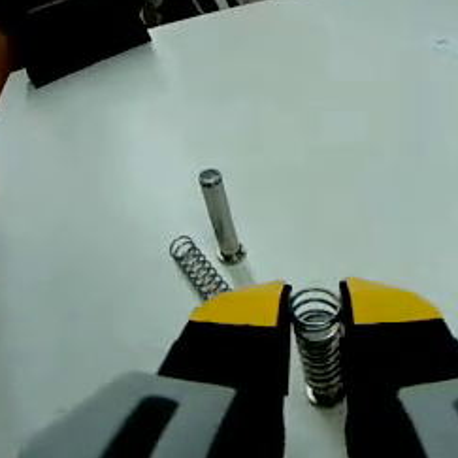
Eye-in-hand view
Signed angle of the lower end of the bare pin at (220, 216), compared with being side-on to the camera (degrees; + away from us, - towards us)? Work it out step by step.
Ends: lower (235, 263); upper (207, 169)
Axis, upper to lower (right, down, forward): [0.20, 0.71, 0.68]
Result: 42
